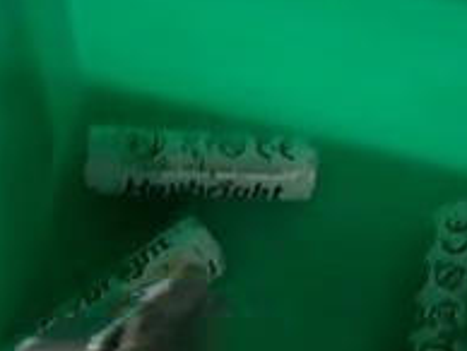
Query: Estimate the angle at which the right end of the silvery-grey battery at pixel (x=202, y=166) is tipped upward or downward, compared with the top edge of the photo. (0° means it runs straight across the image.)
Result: 3° down.
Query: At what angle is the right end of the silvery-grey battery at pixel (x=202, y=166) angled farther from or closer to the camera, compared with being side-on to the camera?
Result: 2° closer.
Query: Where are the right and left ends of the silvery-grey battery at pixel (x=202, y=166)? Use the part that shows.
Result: (x=315, y=172) and (x=86, y=160)
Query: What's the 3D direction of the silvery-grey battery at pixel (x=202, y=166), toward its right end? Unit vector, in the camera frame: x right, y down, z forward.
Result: [1.00, 0.05, 0.00]
